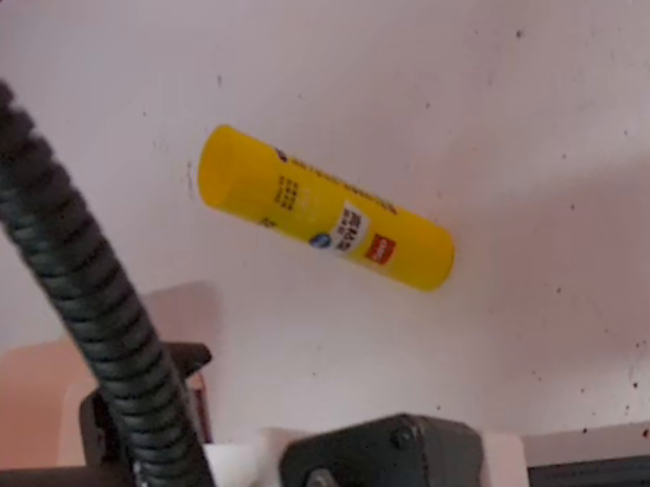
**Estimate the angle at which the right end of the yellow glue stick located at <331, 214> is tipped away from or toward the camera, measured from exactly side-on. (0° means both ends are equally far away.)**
away by 32°

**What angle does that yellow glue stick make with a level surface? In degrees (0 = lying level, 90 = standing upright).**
88°

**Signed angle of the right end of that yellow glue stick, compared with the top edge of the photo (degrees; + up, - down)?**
-25

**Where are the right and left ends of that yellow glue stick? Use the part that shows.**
<450, 269> and <201, 154>

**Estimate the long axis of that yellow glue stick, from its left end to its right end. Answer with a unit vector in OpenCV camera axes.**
(0.80, 0.29, 0.52)

